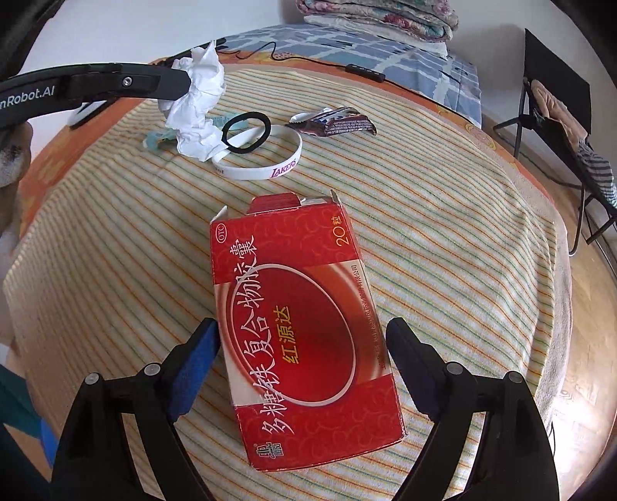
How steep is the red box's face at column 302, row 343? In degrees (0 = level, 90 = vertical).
2 deg.
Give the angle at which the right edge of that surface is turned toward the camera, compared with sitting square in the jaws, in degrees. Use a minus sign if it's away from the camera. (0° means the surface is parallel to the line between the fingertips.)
0
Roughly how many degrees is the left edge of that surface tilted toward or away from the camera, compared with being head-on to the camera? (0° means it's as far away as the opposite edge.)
0 deg.
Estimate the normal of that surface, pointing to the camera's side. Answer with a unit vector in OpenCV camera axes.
x=0.02, y=-0.46, z=-0.89
